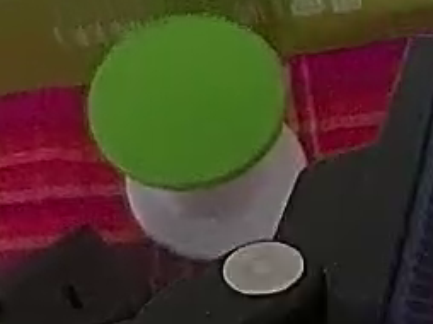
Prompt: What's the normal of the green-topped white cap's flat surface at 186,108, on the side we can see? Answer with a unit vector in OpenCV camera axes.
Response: [-0.18, -0.45, -0.87]

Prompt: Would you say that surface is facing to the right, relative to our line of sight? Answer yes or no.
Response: no

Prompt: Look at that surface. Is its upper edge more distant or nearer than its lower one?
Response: more distant

